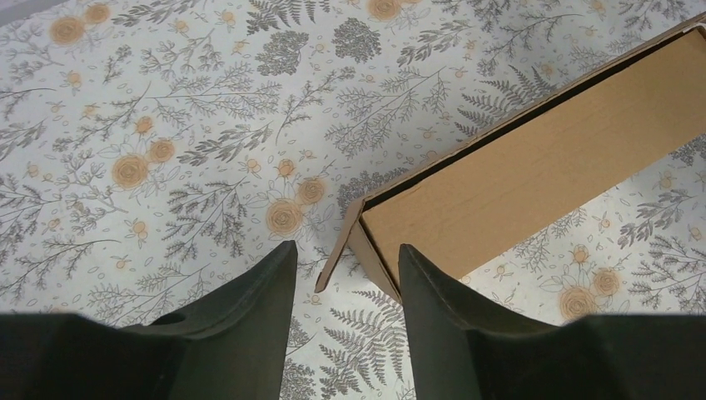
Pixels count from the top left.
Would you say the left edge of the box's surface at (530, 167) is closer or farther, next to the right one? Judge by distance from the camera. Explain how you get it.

Normal (right, down, forward): [0.10, -0.06, -0.99]
Result: closer

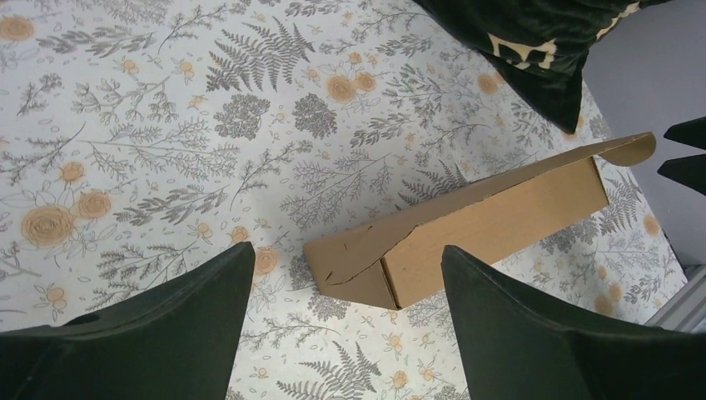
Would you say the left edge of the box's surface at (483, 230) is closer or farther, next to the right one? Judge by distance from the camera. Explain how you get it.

Normal (right, down, forward): [0.41, -0.06, -0.91]
Result: closer

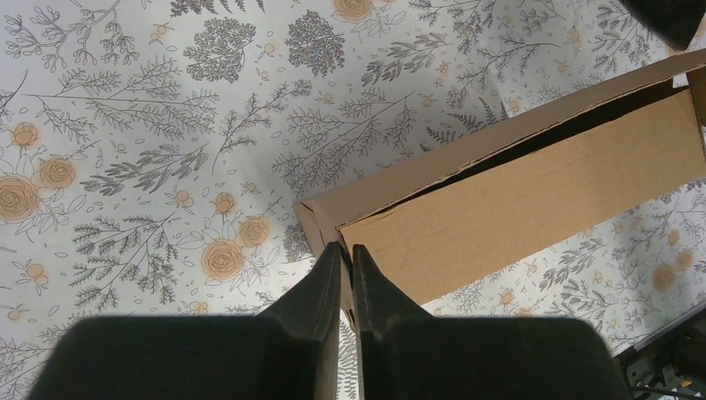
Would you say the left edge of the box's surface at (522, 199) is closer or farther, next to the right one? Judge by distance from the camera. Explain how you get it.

Normal (right, down, forward): [0.23, 0.10, -0.97]
Result: closer

